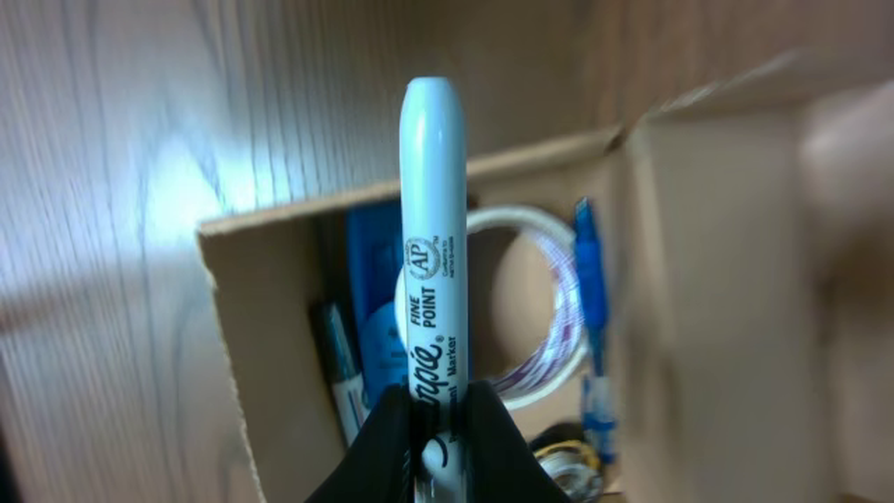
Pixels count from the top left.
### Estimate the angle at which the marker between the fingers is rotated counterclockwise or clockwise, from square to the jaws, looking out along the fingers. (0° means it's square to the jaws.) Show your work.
Ends: upper (433, 77); lower (439, 501)
Axis, lower to upper (right, down, forward): x=-0.01, y=-0.98, z=-0.18
Fingers: x=0.00, y=-0.42, z=0.91
Result: 1° counterclockwise

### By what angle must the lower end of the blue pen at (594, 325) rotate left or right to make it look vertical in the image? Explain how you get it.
Ends: lower (602, 463); upper (586, 198)
Result: Turn it 3° left

